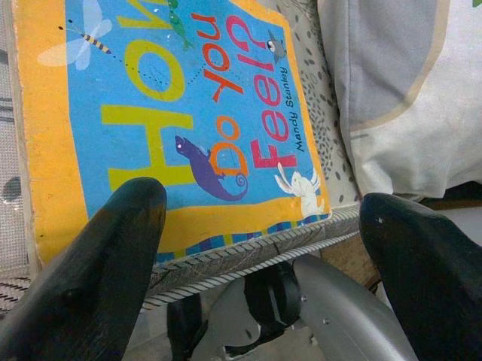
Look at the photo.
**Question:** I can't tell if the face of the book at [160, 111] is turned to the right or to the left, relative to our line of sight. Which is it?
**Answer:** right

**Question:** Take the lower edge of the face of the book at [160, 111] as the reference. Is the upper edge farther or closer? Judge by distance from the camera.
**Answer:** farther

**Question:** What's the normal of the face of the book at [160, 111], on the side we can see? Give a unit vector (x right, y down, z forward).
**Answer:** (0.67, -0.19, -0.72)

